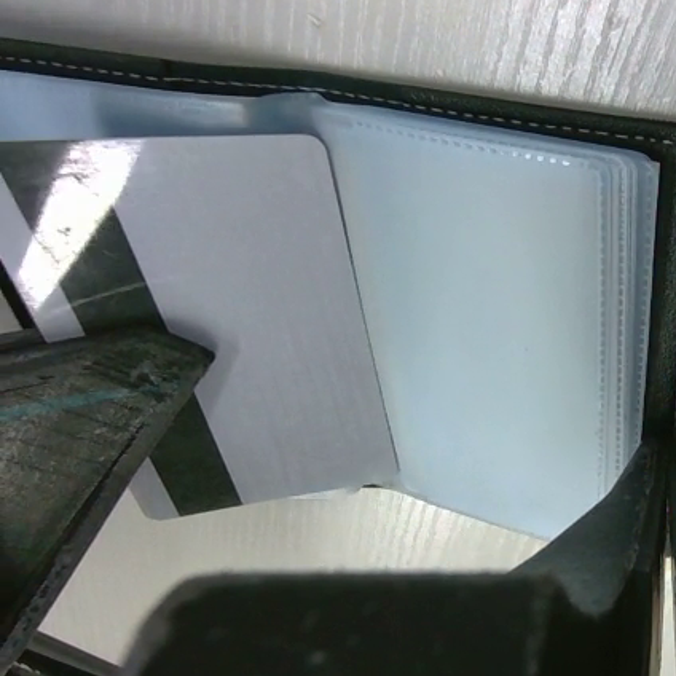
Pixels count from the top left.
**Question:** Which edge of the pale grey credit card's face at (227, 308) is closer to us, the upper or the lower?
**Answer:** the upper edge

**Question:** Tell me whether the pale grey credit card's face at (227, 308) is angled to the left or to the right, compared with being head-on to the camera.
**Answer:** to the left

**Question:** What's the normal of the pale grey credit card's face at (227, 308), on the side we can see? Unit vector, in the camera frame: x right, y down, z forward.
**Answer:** (-0.16, 0.50, -0.85)

